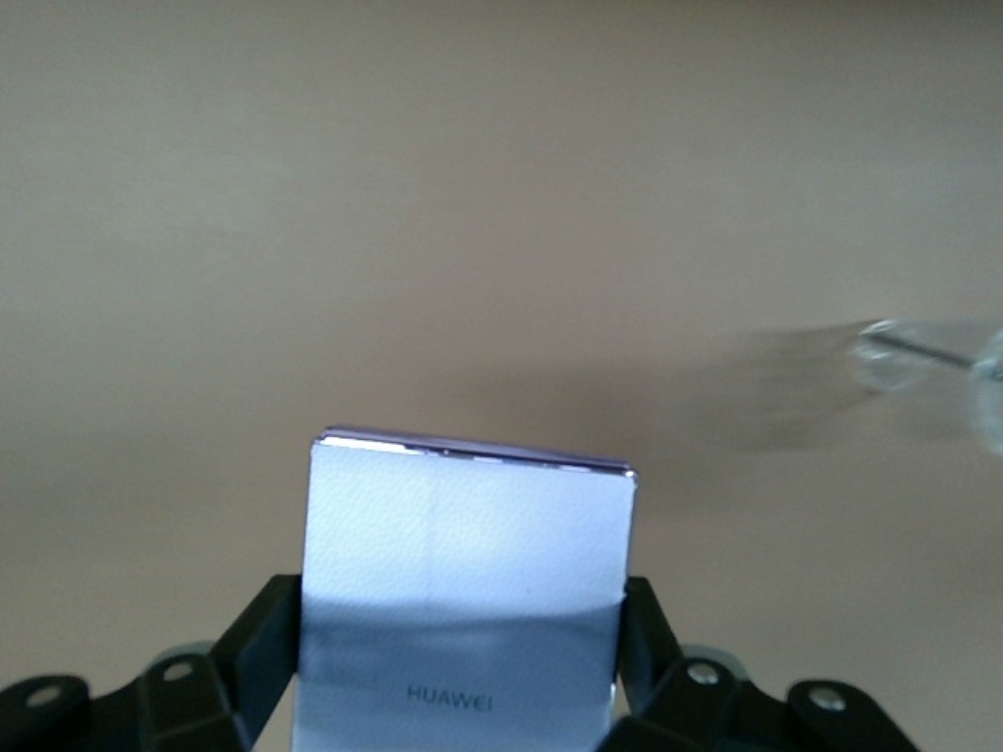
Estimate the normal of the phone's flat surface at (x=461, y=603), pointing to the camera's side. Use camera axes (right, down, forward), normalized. (-0.07, -0.01, -1.00)
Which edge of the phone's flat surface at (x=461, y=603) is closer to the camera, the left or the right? the right edge
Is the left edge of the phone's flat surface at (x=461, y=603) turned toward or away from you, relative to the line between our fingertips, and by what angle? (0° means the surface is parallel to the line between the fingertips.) 4 deg away from me
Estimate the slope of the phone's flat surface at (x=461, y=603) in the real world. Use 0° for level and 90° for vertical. 15 deg
